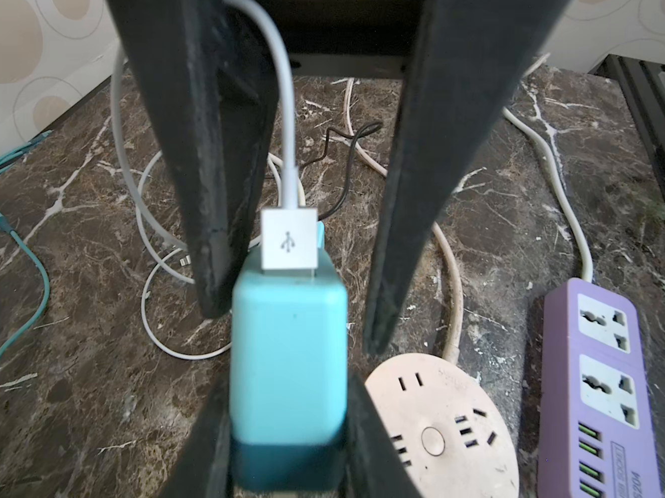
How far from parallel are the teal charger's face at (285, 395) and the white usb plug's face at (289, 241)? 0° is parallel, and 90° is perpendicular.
2°
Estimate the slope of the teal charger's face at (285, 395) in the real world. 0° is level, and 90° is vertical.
41°
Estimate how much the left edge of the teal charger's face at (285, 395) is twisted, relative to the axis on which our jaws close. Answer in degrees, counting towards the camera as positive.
0
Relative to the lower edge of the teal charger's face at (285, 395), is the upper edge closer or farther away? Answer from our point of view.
Closer
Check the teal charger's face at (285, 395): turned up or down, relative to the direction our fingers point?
Up
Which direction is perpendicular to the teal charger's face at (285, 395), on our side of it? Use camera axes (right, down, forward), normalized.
[0.16, 0.18, -0.97]
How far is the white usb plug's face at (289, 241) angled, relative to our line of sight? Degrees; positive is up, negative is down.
-8
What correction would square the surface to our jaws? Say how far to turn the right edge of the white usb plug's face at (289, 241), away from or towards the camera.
Turn it towards the camera by 2°
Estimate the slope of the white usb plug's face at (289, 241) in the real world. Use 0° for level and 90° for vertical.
40°
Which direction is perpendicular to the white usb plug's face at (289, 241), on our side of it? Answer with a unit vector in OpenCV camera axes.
[0.18, 0.15, -0.97]
